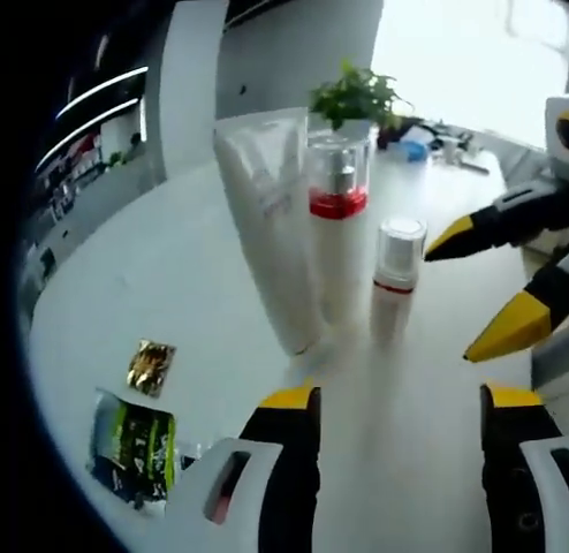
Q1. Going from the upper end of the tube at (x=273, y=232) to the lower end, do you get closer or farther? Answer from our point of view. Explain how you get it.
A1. Ends: lower (x=302, y=353); upper (x=264, y=111)
Axis, upper to lower (right, down, forward): (0.18, 0.79, 0.58)
Result: farther

